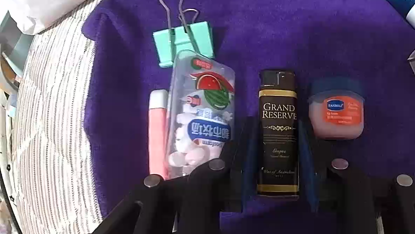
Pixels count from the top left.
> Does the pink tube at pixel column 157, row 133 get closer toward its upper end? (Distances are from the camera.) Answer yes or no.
No
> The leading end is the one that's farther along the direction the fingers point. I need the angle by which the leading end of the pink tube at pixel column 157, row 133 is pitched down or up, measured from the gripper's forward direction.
Up by 48 deg
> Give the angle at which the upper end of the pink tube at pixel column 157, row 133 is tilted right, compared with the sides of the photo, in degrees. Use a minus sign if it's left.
0
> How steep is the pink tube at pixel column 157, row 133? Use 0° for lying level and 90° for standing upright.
0 deg
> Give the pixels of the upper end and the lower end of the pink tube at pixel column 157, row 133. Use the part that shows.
column 159, row 89 and column 158, row 177
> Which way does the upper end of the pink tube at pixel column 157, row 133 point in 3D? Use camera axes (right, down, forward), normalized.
[-0.03, -0.96, 0.26]
